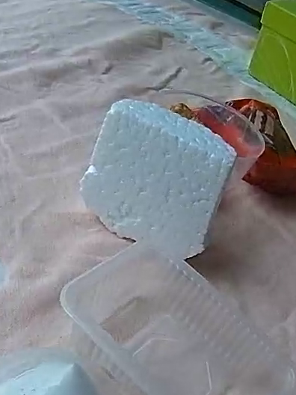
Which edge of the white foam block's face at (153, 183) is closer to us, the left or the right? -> the right edge
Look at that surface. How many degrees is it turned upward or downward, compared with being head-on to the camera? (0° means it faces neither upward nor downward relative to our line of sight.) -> 28° downward
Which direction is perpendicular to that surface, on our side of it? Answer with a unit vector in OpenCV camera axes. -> x=-0.38, y=0.46, z=-0.80
